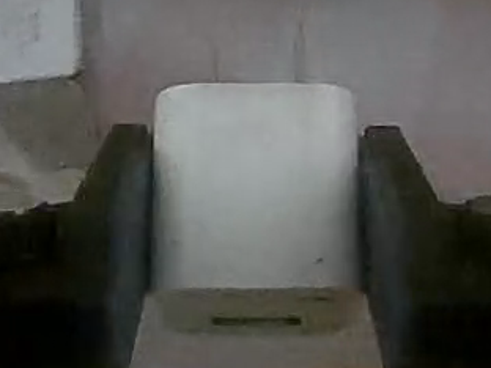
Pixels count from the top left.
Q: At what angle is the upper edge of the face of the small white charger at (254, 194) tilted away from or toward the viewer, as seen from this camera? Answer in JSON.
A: {"direction": "away", "degrees": 22}
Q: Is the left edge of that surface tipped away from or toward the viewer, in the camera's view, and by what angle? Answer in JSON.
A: {"direction": "none", "degrees": 0}
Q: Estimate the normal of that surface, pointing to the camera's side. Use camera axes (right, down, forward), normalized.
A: (0.00, -0.38, -0.93)
